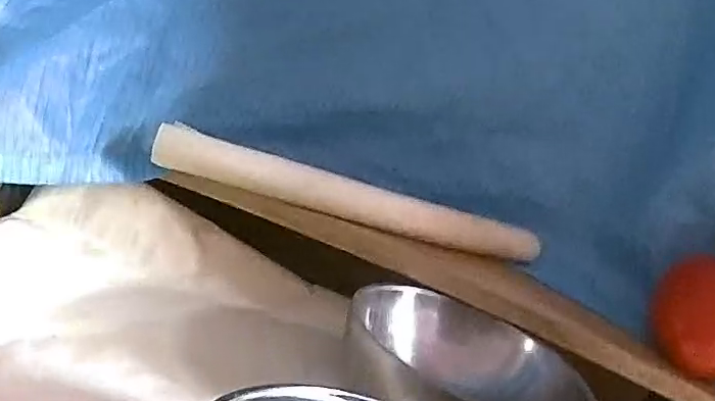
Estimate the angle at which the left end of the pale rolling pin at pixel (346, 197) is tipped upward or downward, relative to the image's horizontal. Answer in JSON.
{"direction": "up", "degrees": 16}
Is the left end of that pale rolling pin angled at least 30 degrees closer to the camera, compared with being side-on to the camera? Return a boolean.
false
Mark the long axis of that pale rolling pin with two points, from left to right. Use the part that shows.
(153, 146) and (537, 258)
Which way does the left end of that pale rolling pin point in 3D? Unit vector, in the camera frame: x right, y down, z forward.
x=-0.93, y=-0.27, z=-0.26
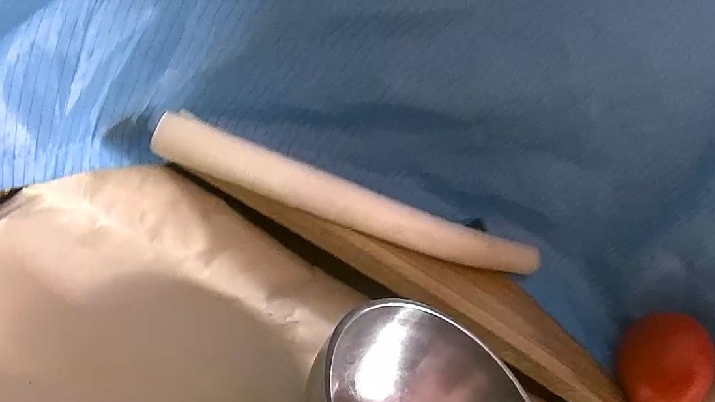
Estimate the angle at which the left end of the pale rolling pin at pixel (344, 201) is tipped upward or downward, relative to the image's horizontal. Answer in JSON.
{"direction": "up", "degrees": 20}
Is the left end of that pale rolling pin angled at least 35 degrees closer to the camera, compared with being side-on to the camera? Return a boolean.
false
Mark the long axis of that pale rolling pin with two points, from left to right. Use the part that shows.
(151, 139) and (534, 277)
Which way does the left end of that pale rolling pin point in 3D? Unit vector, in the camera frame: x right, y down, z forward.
x=-0.88, y=-0.33, z=-0.34
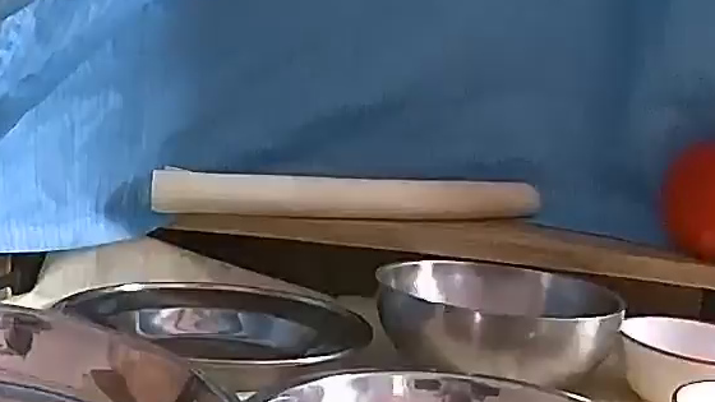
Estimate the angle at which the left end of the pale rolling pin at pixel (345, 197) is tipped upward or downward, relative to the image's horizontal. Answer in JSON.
{"direction": "up", "degrees": 2}
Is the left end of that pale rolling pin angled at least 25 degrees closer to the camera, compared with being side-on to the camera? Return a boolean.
false
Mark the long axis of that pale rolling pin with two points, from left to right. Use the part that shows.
(151, 193) and (539, 207)
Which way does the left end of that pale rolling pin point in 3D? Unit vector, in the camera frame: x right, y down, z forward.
x=-0.96, y=-0.03, z=-0.27
